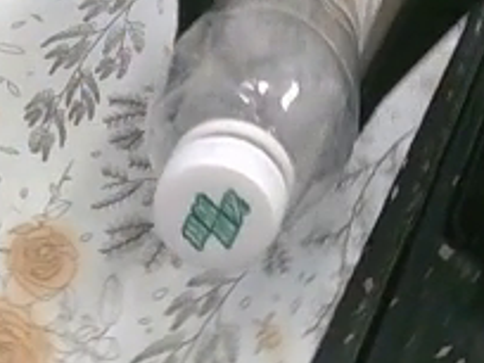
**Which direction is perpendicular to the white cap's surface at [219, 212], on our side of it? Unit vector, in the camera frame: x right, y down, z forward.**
(-0.19, 0.49, -0.85)

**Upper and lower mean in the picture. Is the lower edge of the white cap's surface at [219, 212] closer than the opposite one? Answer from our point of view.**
no

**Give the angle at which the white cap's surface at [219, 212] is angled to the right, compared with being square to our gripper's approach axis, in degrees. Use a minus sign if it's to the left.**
-12

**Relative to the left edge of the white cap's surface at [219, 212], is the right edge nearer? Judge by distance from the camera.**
yes

